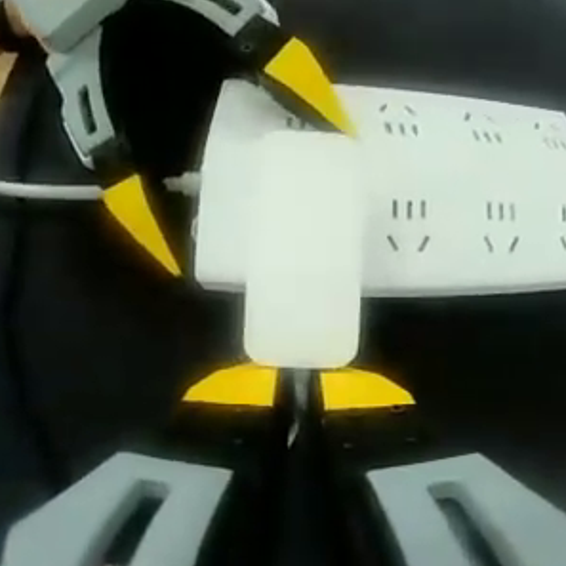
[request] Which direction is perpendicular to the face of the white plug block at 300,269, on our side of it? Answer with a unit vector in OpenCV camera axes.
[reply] (-0.08, 0.03, -1.00)
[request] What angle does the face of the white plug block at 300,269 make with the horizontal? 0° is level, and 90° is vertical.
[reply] 13 degrees
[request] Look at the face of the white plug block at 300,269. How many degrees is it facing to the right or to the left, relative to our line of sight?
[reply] To the left by 2 degrees
